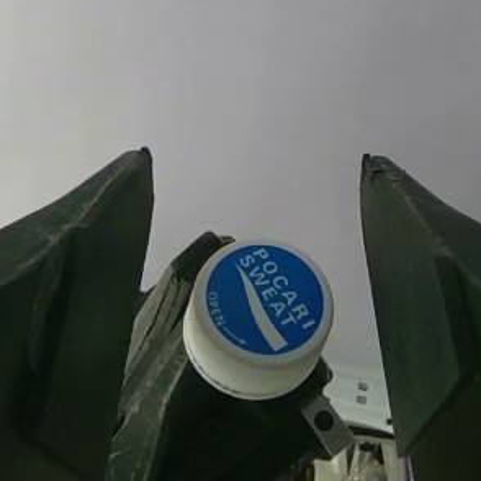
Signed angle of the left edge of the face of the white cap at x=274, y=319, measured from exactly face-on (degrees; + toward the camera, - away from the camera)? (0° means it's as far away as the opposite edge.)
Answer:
10
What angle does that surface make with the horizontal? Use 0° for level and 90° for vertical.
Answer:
88°.
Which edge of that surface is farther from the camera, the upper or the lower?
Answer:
Upper.
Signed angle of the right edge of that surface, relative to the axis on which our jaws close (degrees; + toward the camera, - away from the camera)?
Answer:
-8
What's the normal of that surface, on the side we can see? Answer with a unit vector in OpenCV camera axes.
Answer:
[0.12, -0.51, -0.85]
